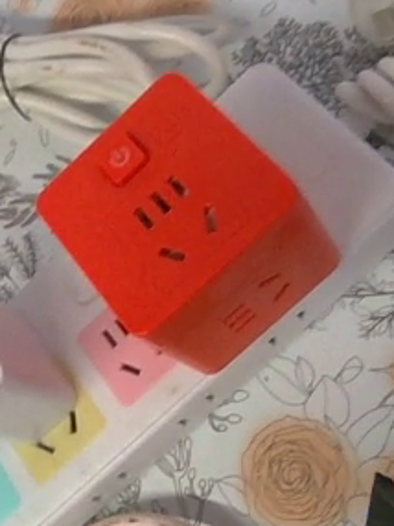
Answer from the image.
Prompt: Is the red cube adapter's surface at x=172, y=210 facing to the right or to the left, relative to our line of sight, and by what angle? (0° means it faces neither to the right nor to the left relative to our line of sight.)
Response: 22° to the left

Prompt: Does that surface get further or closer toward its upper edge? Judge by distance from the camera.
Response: further

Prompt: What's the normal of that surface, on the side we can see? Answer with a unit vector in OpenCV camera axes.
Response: (-0.32, -0.28, -0.90)

